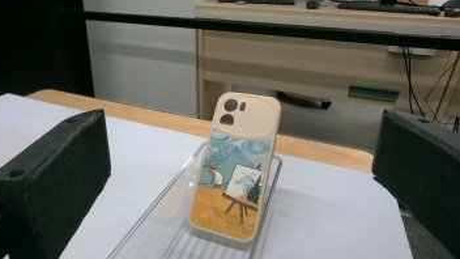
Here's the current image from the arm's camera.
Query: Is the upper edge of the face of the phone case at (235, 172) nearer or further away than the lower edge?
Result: further away
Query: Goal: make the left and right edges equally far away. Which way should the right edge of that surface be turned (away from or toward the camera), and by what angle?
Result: turn it away from the camera by 11°
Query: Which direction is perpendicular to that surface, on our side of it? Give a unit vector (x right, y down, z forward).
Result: [-0.20, -0.31, -0.93]
